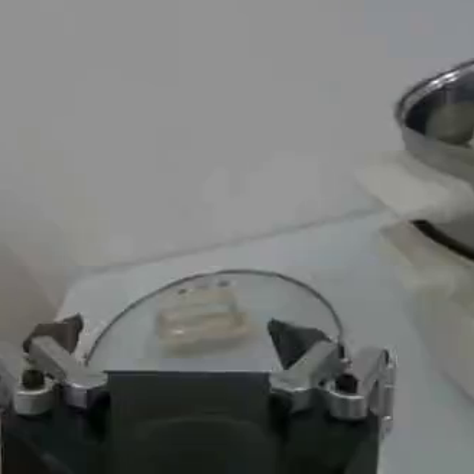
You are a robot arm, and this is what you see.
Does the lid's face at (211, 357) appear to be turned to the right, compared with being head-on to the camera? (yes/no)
No.

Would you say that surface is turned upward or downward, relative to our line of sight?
Up.

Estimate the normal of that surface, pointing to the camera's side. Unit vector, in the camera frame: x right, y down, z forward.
[-0.21, -0.86, -0.47]

